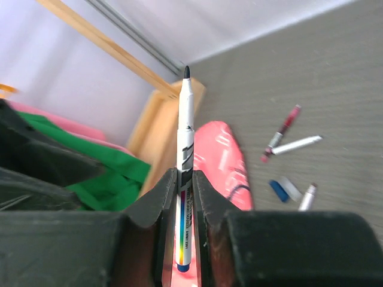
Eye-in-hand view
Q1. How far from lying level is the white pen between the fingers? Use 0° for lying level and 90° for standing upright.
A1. 34 degrees

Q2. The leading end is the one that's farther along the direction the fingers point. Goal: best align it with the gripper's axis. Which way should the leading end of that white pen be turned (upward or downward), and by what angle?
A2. Turn it down by 53 degrees

